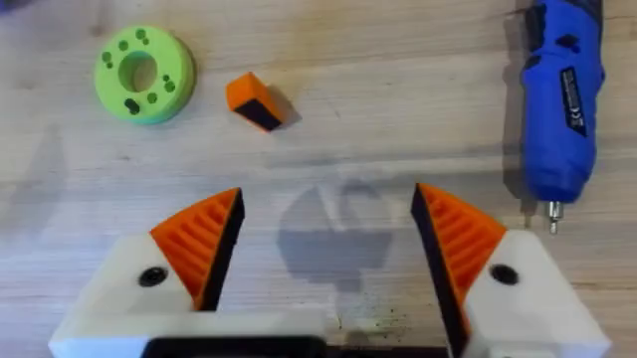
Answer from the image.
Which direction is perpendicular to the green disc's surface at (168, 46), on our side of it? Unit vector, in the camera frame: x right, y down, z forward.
[-0.14, -0.04, -0.99]
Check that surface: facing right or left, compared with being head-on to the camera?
left
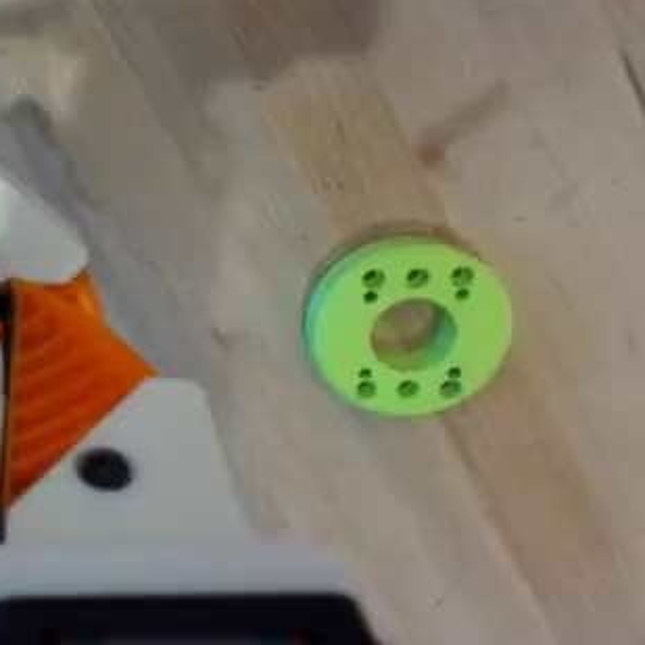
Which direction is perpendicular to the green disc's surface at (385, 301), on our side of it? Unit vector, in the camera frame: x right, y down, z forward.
[0.25, 0.38, -0.89]
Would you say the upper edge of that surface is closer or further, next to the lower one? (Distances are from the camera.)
closer
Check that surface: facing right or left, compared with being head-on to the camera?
right
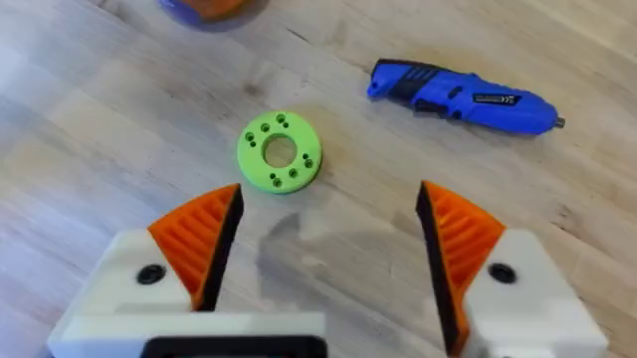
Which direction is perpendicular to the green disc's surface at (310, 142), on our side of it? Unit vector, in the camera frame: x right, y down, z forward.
[0.03, -0.13, -0.99]
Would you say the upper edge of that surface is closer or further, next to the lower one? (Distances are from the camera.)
further
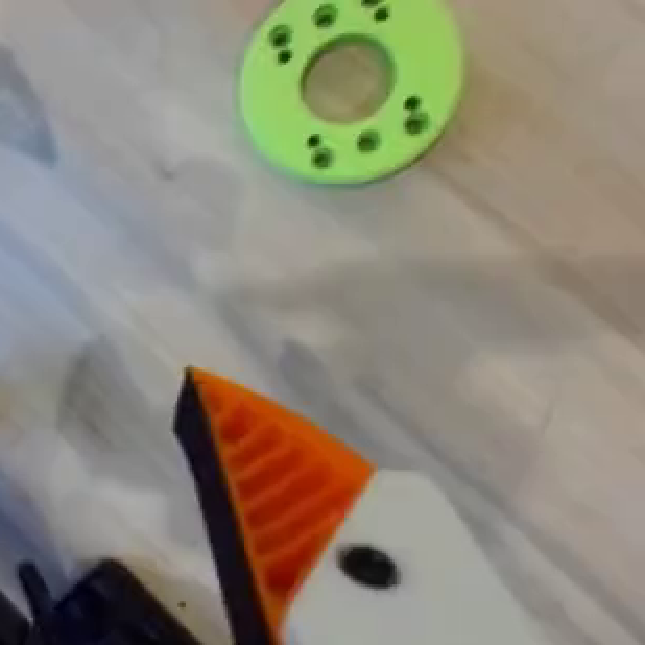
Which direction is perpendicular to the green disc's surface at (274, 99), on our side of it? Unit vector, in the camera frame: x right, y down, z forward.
[0.04, 0.09, -0.99]
